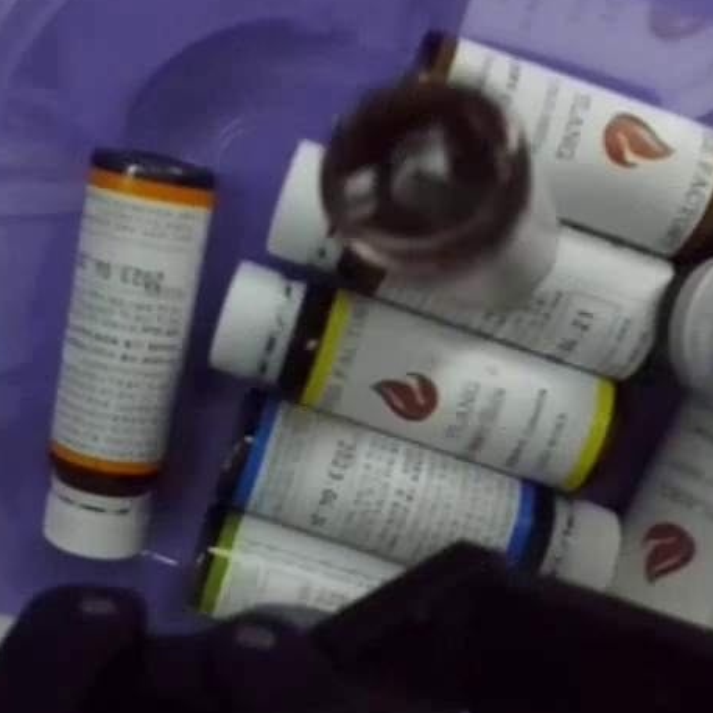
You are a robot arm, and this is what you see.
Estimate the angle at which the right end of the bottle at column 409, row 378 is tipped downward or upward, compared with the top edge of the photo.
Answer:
downward by 20 degrees
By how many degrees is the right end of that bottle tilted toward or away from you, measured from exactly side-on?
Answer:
away from me by 4 degrees
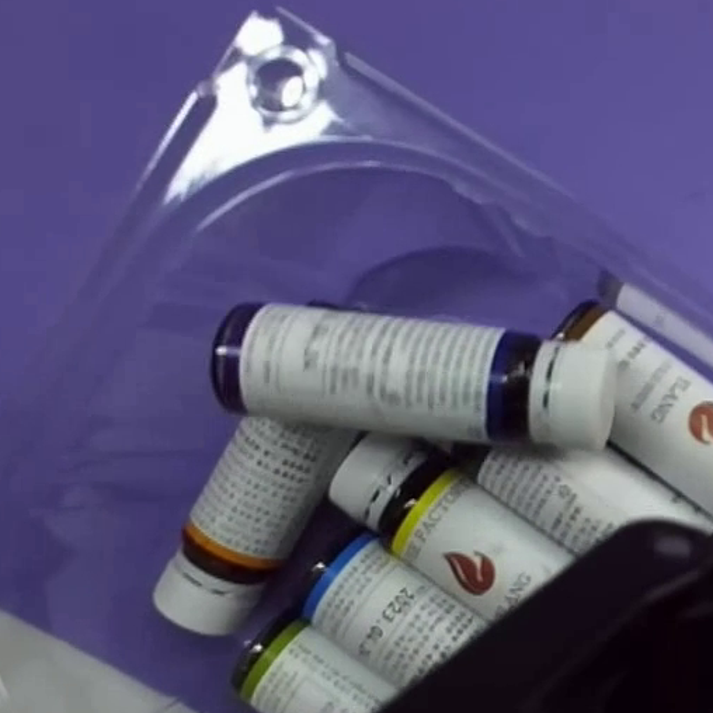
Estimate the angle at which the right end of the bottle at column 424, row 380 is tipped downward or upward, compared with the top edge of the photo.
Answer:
downward by 6 degrees
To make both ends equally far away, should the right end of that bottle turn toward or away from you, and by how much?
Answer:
turn it away from me by 19 degrees
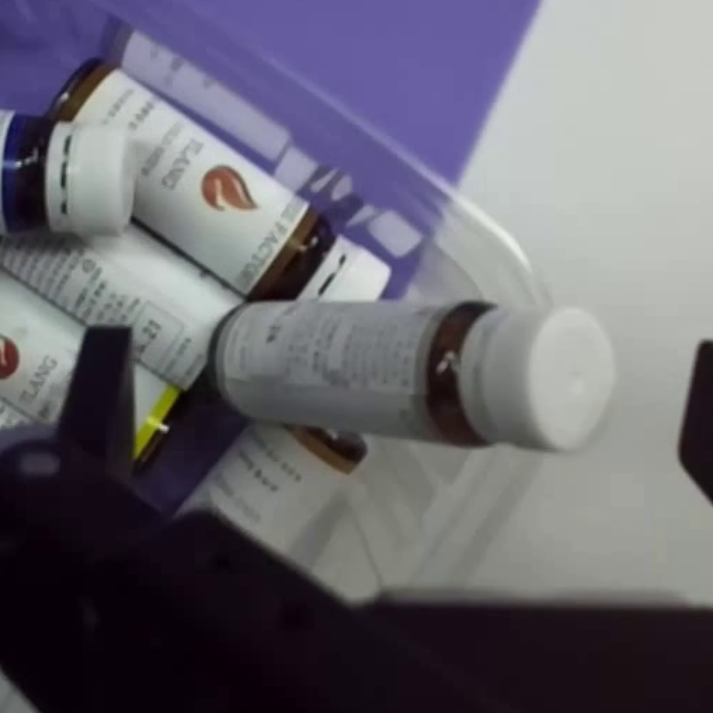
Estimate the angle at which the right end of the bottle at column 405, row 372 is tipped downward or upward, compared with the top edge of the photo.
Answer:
downward by 5 degrees
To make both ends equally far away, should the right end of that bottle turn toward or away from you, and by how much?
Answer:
turn it away from me by 38 degrees
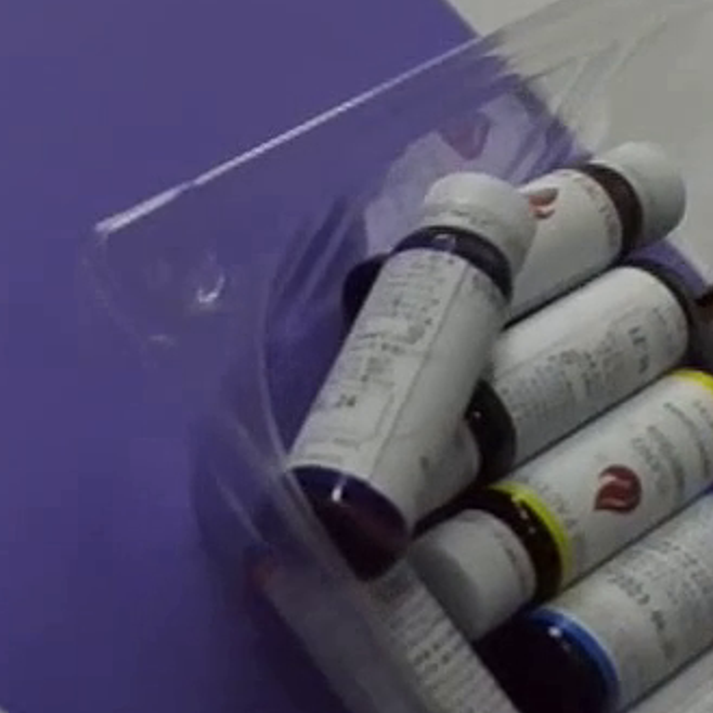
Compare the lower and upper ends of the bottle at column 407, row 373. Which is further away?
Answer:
the upper end
